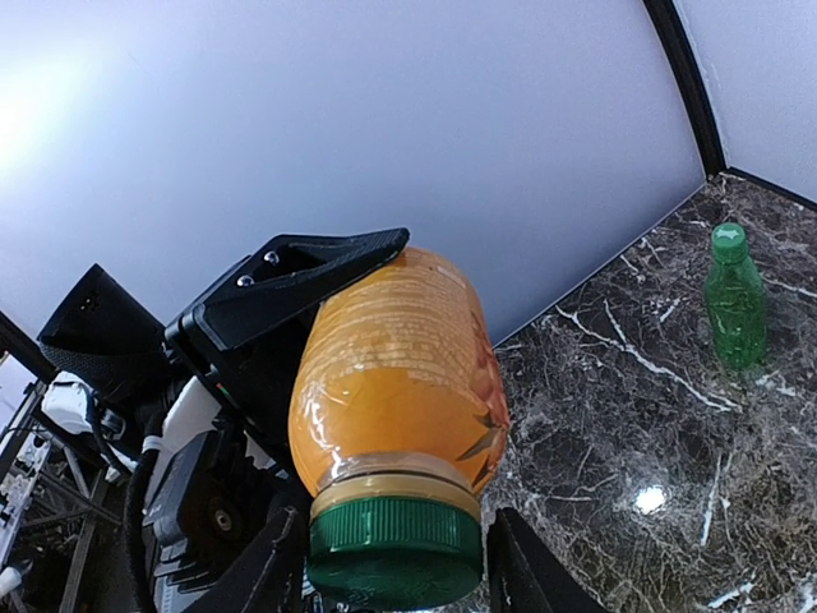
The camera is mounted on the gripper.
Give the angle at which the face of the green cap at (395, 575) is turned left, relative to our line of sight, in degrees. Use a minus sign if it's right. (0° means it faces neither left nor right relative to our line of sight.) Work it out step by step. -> Normal (right, down, forward): x=-0.01, y=0.39, z=-0.92
Result: 4
